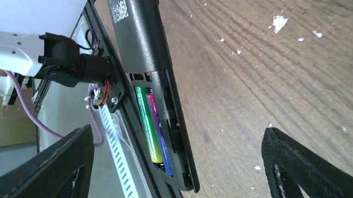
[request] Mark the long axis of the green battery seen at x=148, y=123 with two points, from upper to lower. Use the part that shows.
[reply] x=138, y=86 and x=158, y=163
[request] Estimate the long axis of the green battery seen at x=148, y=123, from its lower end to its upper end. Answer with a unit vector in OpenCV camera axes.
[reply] x=-0.24, y=-0.95, z=-0.18
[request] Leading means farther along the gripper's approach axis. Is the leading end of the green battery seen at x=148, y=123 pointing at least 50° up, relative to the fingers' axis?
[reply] yep
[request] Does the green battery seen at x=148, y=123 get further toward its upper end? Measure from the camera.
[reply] nope
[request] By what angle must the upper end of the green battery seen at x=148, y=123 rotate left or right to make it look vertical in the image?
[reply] turn it right by 14°
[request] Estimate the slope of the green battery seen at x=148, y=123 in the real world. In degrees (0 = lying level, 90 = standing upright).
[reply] 20°
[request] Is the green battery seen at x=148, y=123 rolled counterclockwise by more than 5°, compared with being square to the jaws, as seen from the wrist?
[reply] yep
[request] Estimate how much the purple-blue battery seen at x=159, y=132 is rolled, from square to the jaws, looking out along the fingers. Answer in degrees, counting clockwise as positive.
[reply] -15
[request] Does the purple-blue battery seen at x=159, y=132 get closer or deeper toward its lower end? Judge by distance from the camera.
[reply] deeper
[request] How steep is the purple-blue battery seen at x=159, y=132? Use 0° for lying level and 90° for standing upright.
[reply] 21°
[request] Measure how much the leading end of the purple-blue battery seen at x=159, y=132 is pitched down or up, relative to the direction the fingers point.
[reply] up by 68°
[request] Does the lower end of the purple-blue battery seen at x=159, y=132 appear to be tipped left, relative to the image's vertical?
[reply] nope
